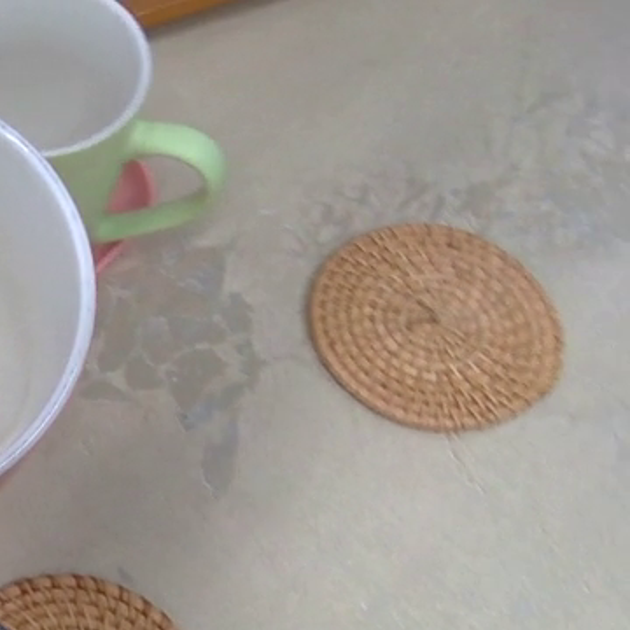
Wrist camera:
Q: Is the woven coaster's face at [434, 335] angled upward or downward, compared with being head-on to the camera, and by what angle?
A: 28 degrees up.
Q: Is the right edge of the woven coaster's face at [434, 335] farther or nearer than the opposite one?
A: Farther.
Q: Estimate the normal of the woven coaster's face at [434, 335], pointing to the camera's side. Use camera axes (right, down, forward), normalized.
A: x=0.36, y=-0.44, z=-0.82
